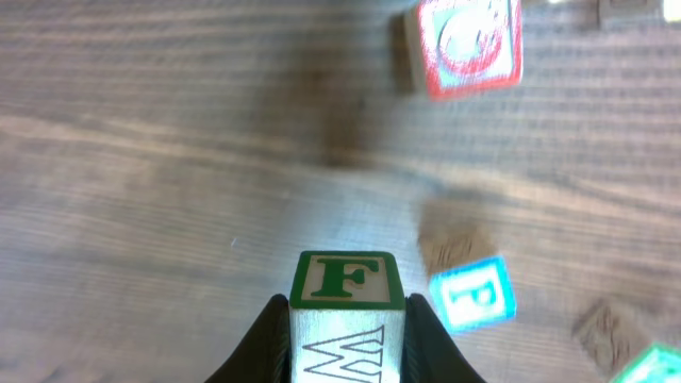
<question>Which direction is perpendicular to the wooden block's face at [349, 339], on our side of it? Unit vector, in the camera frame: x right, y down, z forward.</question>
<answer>[-0.02, 0.20, -0.98]</answer>
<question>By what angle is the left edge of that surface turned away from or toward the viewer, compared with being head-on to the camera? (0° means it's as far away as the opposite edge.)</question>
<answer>0°</answer>
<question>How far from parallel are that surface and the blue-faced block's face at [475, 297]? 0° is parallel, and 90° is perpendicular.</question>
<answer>12°</answer>
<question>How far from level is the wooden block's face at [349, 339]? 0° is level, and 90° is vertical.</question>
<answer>11°</answer>
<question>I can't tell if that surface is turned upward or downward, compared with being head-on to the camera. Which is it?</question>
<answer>Downward</answer>
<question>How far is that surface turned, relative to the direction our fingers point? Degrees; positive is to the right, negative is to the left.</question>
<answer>-1</answer>
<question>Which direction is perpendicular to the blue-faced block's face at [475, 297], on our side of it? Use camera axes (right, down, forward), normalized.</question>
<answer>[-0.08, 0.38, -0.92]</answer>
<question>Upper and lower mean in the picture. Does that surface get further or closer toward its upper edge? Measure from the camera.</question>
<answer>Closer</answer>
